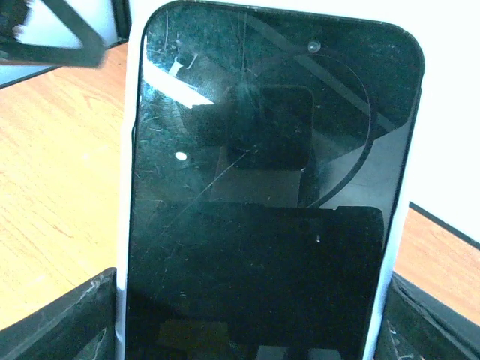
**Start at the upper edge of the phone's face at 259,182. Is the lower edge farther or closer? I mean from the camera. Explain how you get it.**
Normal (right, down, forward): [0.00, 0.13, -0.99]
Result: farther

